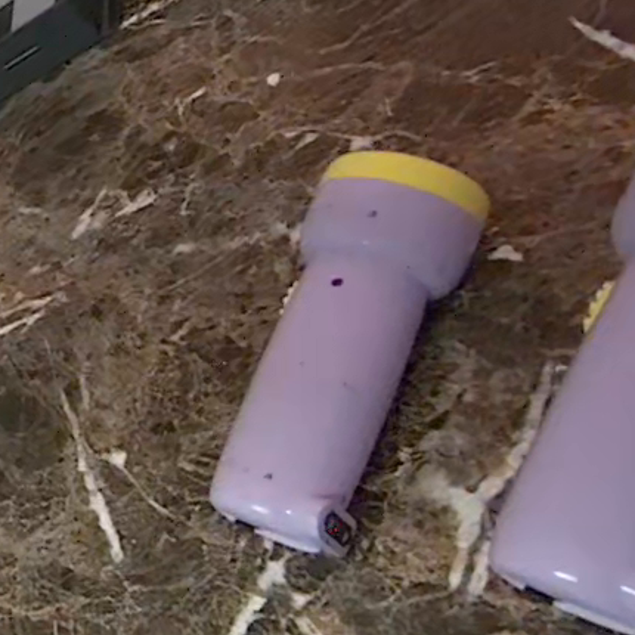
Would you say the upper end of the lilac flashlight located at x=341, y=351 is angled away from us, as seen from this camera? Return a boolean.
true
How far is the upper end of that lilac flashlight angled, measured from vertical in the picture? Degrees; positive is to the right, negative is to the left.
23
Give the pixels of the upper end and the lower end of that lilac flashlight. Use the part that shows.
x=423, y=158 and x=263, y=533
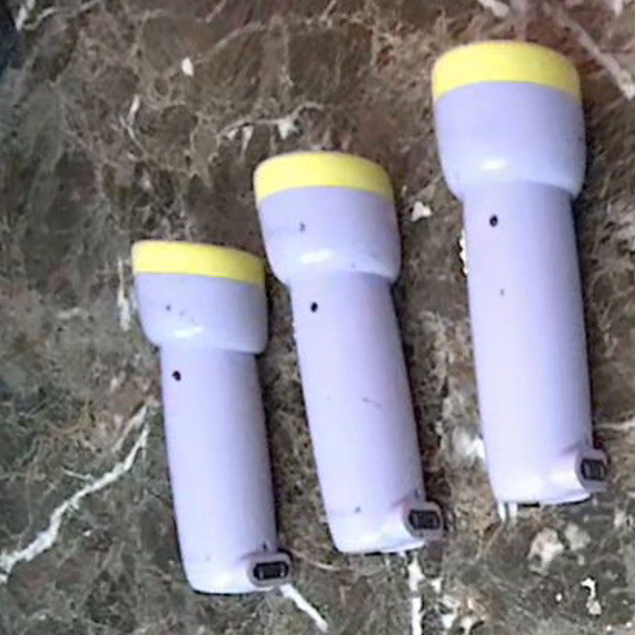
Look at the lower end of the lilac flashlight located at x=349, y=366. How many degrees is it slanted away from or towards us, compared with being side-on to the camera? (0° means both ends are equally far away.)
towards us by 8°
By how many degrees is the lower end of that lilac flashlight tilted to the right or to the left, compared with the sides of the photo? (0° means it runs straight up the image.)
to the right by 10°
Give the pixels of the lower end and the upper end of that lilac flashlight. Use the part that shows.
x=383, y=553 and x=311, y=153
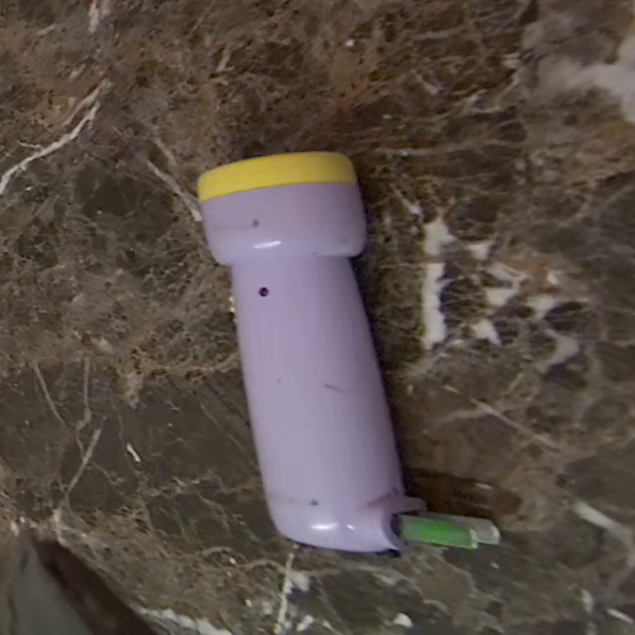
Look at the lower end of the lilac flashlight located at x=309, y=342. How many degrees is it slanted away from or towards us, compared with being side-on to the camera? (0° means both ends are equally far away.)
away from us by 2°
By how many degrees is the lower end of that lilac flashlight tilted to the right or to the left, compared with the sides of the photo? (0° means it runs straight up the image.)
to the right by 9°
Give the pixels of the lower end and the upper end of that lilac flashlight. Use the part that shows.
x=343, y=550 and x=277, y=155
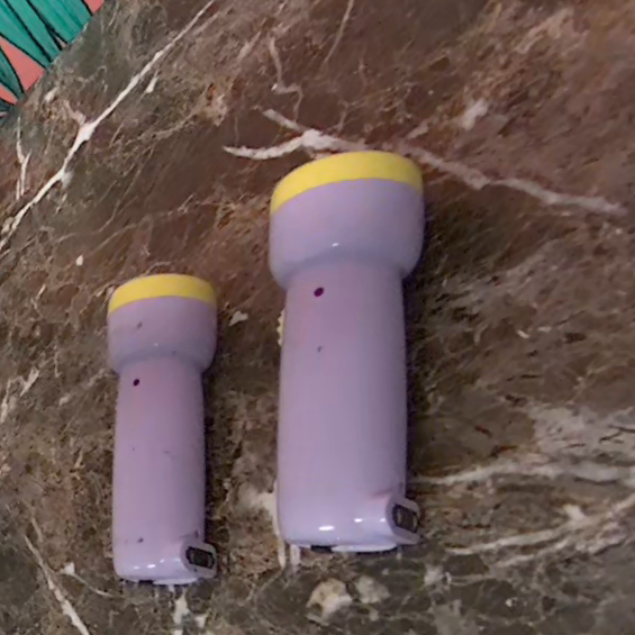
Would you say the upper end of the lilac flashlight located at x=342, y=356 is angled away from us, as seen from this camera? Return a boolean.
true
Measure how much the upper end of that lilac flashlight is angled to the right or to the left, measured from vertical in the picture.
to the right by 1°
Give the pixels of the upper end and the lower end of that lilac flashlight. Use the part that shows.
x=344, y=153 and x=340, y=551
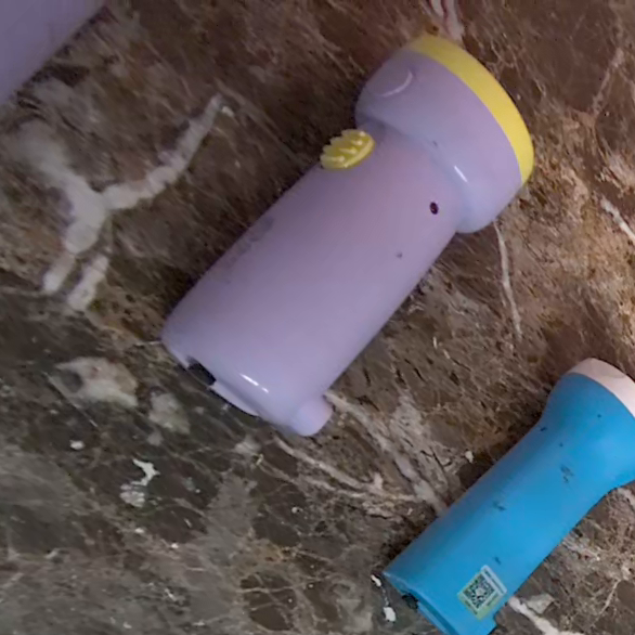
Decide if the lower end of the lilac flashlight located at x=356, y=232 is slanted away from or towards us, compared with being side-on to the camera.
towards us
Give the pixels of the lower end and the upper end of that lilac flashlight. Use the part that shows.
x=216, y=393 and x=492, y=76
